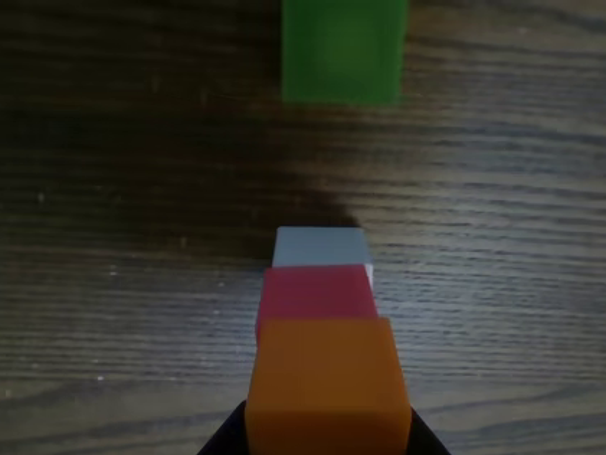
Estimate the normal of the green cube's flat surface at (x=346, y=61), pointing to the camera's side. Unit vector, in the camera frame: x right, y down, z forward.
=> [0.03, 0.33, -0.94]
